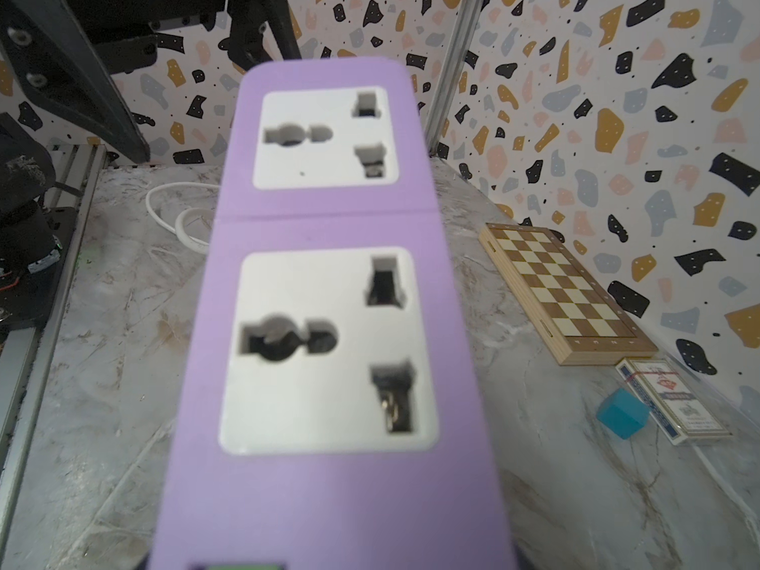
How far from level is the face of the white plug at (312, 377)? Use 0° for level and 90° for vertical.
22°
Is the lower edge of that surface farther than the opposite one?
no
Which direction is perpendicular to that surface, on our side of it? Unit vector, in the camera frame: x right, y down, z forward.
x=0.04, y=-0.47, z=-0.88
